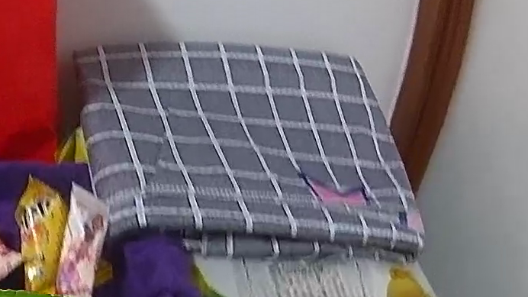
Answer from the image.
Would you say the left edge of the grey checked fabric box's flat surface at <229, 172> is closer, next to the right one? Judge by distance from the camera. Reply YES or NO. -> YES
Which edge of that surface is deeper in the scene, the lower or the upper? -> the upper edge
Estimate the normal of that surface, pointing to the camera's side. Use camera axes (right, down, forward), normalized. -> x=0.38, y=-0.75, z=-0.54
